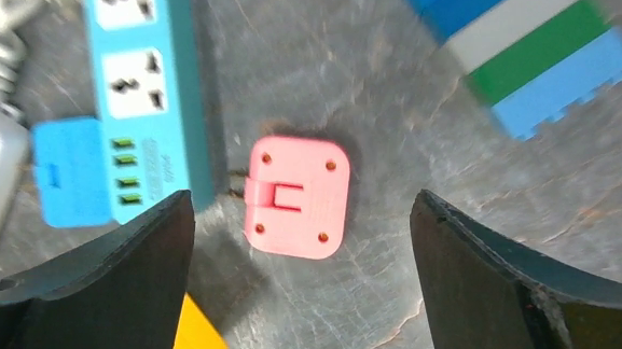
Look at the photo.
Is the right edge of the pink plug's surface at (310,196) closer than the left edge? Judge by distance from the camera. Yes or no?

yes

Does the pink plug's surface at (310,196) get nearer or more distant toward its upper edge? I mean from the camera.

nearer

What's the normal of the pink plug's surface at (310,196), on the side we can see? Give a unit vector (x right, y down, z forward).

(-0.17, 0.12, -0.98)

